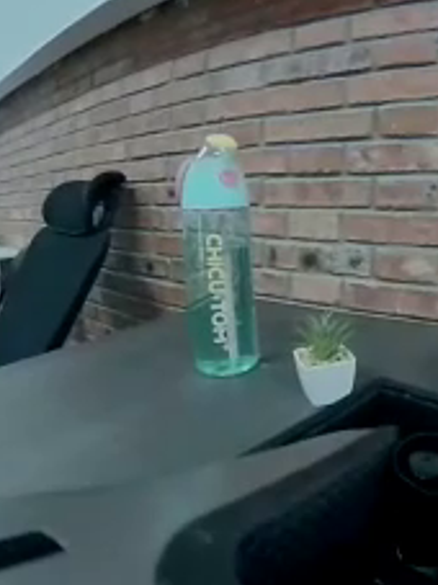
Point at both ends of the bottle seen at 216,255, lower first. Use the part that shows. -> 228,376 and 213,134
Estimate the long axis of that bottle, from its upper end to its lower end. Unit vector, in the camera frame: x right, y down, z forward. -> x=0.08, y=0.98, z=0.19
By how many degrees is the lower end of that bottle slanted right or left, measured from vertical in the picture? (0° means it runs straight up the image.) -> 4 deg right
